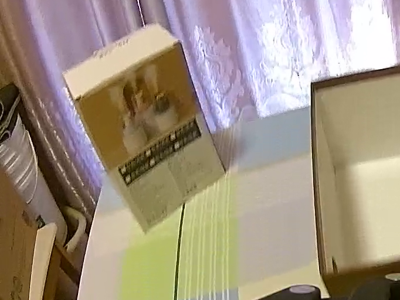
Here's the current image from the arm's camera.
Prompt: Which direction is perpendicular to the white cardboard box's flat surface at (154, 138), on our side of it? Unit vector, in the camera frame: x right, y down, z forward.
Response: x=0.43, y=0.35, z=-0.83

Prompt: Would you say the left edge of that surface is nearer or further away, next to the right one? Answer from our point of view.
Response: nearer

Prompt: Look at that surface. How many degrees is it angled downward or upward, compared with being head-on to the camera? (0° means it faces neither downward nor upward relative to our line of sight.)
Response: 21 deg downward

